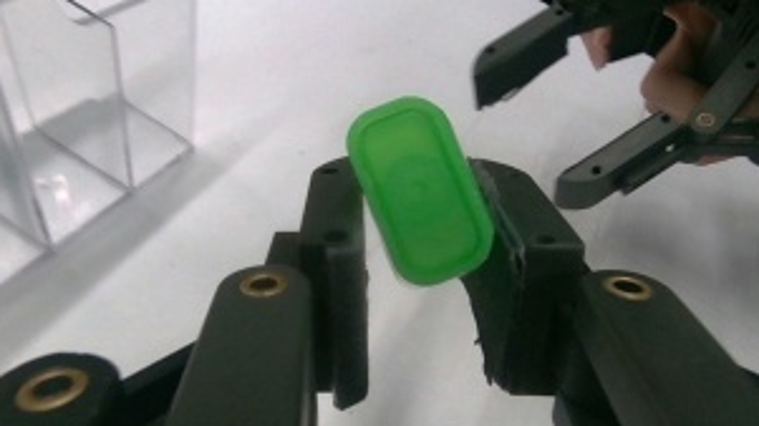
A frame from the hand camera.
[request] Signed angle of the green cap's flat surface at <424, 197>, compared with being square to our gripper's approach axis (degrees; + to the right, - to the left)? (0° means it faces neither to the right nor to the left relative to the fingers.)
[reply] -2
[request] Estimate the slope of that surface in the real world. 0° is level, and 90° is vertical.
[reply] 44°.
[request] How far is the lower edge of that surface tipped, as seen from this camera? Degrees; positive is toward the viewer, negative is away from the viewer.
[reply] 3
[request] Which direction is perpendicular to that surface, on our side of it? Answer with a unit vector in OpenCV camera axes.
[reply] x=-0.03, y=-0.03, z=-1.00
